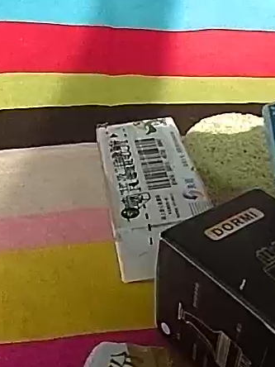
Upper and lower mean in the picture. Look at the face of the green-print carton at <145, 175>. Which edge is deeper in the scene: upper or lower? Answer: upper
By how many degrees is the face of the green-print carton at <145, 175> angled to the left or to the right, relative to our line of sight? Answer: left by 9°
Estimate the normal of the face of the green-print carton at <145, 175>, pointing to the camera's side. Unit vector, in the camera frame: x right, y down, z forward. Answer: (-0.09, -0.83, -0.56)
